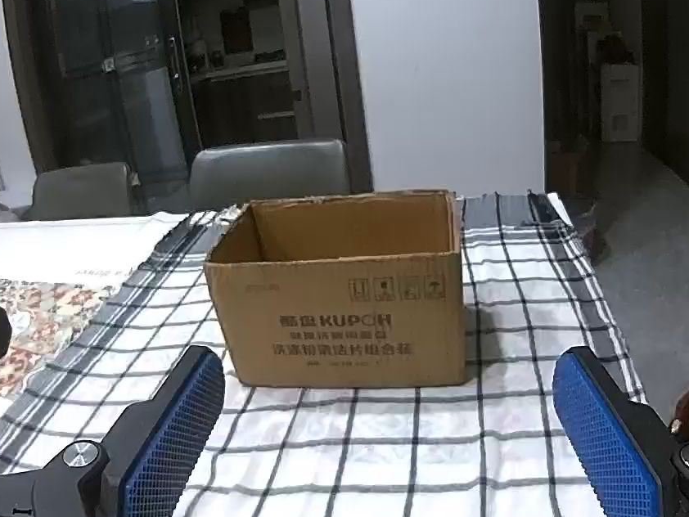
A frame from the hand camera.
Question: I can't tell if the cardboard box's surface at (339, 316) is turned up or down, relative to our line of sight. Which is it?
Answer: down

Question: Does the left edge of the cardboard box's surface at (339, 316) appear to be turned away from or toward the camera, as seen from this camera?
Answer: away from the camera

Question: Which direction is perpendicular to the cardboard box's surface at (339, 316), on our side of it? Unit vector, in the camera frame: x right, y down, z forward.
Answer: [-0.16, 0.50, -0.85]

